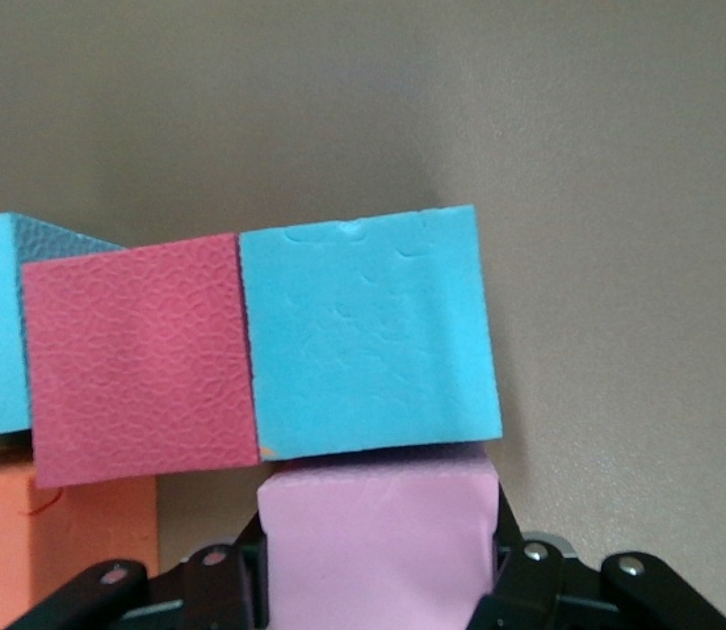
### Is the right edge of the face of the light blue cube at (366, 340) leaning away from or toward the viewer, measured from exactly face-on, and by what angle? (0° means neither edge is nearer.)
10° toward

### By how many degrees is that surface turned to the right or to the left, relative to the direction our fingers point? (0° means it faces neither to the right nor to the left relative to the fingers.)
5° left

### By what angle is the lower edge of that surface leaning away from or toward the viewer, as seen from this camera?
1° toward

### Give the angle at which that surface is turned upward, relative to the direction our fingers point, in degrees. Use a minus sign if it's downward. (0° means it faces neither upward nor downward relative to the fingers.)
10

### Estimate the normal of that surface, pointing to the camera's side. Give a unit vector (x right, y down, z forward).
(-0.19, -0.06, -0.98)

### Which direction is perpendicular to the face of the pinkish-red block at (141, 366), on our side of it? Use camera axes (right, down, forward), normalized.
(-0.19, -0.07, -0.98)

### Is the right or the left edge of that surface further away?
Left

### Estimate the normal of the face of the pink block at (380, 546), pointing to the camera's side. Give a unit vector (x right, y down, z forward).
(-0.16, -0.05, -0.99)

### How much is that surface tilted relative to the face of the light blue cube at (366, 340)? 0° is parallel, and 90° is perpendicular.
2°

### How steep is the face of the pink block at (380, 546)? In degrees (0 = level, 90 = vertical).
2°

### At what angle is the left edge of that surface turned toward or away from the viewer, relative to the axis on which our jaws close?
3° away

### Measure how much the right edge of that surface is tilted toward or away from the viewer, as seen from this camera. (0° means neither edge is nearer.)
8° toward

